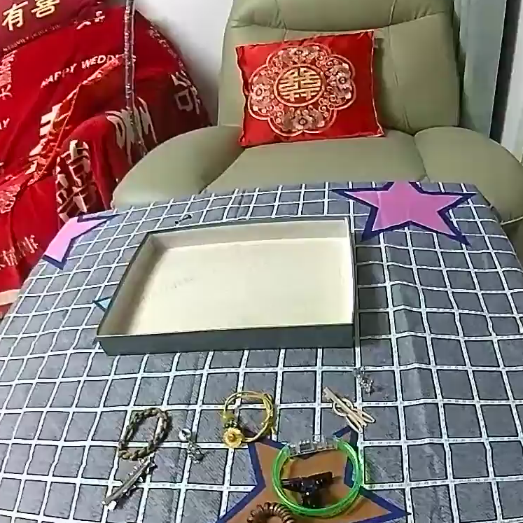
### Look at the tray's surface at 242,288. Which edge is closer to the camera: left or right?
Right.

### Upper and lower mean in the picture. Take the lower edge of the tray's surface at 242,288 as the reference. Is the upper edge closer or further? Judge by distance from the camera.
Further.

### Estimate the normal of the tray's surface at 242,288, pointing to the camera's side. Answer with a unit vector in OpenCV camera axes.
(-0.13, -0.80, -0.59)

